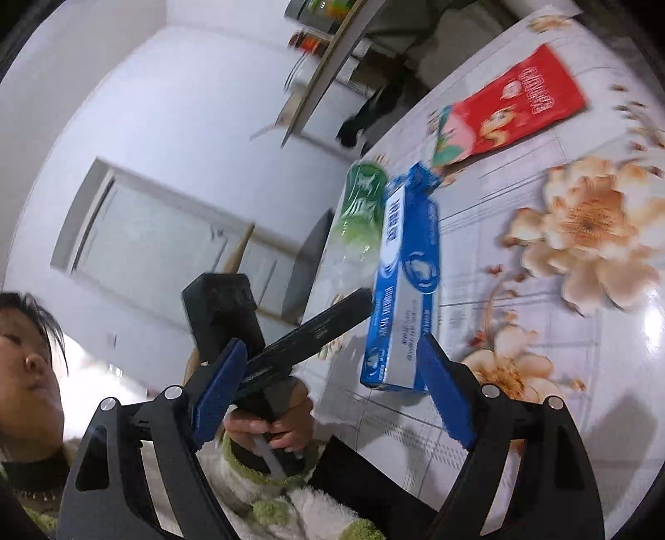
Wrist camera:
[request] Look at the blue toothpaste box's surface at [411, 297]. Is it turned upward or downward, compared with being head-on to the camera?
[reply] upward
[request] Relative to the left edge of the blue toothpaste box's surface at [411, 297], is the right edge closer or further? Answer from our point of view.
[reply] further
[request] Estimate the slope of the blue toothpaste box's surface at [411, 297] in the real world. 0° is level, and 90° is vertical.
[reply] 82°
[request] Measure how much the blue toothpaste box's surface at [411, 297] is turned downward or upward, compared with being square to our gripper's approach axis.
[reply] 37° upward
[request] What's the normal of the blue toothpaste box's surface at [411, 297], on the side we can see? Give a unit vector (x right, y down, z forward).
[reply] x=0.31, y=-0.37, z=-0.87
